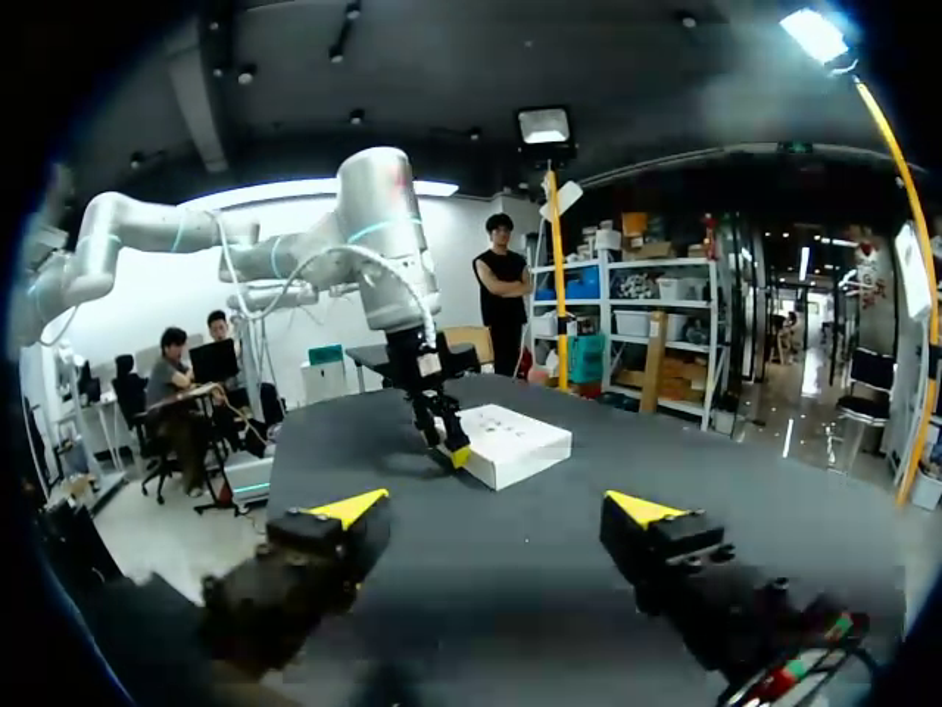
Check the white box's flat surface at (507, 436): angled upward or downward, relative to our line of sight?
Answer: up
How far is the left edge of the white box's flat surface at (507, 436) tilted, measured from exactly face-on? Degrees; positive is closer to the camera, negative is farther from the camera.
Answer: -2
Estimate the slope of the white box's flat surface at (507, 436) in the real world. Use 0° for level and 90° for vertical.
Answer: 1°
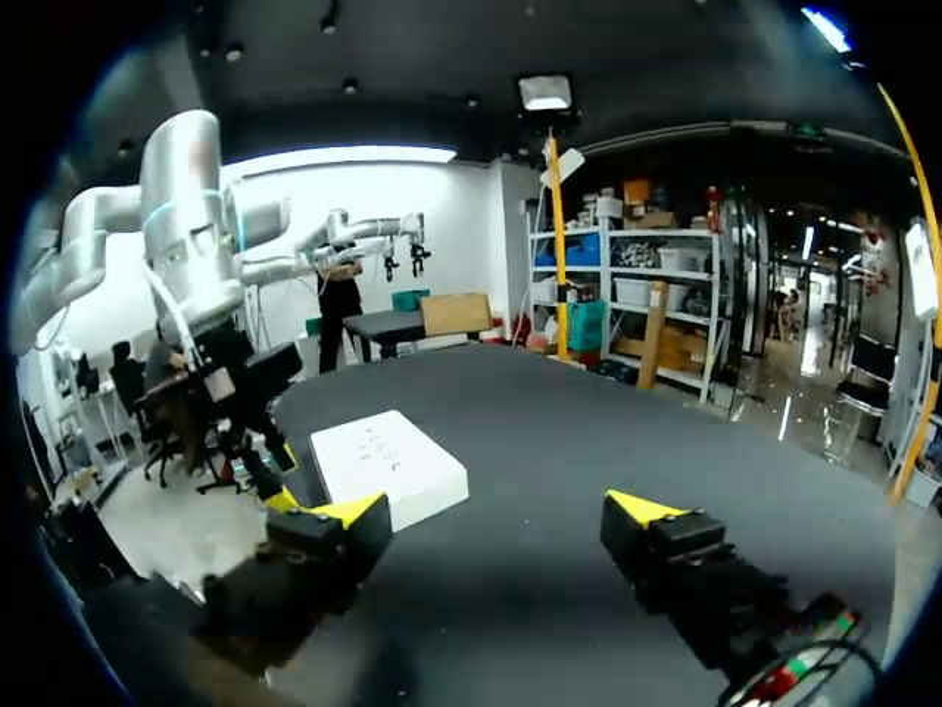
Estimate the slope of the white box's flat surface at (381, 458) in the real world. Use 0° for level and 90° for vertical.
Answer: 1°
